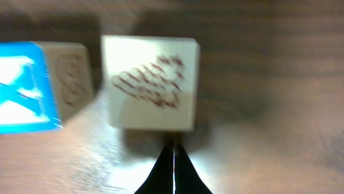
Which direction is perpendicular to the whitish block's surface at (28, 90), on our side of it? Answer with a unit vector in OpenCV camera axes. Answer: (0.02, 0.25, -0.97)
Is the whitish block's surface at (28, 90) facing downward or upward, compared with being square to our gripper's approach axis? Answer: up
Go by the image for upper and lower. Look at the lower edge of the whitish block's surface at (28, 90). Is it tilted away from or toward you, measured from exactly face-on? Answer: away
